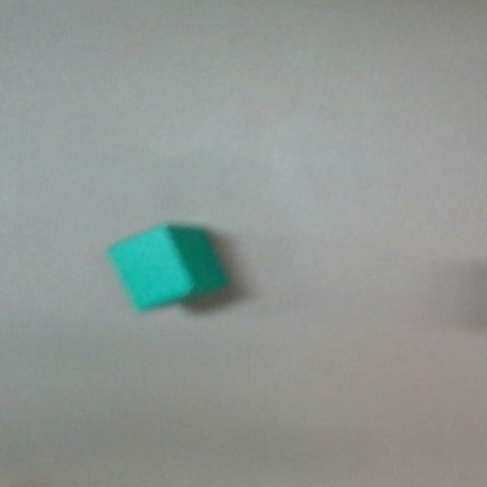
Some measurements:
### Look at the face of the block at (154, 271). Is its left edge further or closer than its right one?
further

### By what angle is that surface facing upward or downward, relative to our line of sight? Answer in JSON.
{"direction": "down", "degrees": 5}

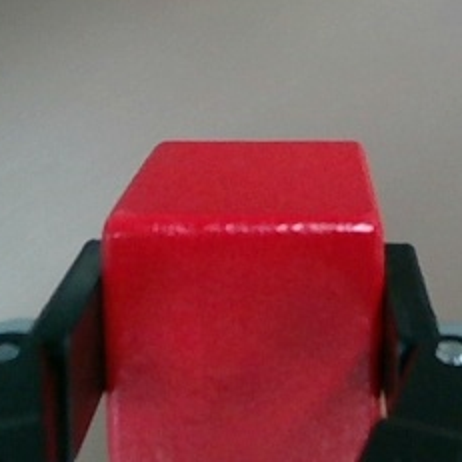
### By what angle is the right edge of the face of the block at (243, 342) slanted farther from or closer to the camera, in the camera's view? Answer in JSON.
{"direction": "closer", "degrees": 2}

